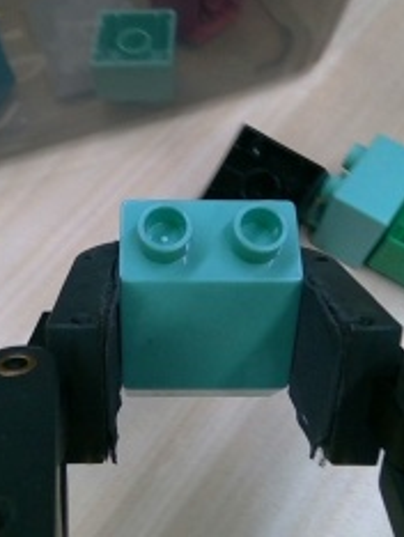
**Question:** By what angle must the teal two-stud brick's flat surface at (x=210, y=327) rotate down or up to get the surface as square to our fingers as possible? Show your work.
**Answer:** Normal (right, down, forward): [0.08, 0.36, -0.93]
Fingers: [-0.08, -0.31, 0.95]
Result: turn it up by 3°

